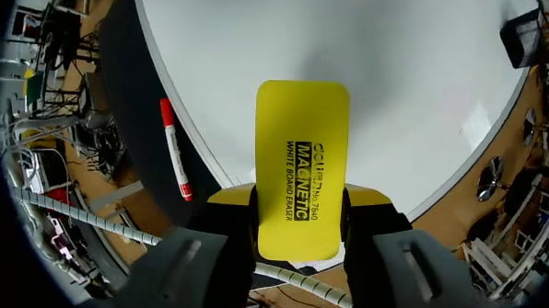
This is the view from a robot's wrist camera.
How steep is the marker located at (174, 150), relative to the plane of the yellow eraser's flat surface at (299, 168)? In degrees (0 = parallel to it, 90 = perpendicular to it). 8 degrees
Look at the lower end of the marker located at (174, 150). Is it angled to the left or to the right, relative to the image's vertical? to the right
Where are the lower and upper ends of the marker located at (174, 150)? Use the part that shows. (189, 201) and (165, 98)
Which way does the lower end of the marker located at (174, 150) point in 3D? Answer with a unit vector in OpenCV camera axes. [0.20, 0.96, 0.20]
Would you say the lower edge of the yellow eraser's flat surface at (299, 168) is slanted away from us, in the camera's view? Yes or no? yes
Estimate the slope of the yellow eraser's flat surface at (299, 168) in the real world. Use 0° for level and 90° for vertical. 14 degrees
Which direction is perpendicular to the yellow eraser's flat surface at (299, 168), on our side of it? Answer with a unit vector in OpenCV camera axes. [-0.08, 0.09, -0.99]
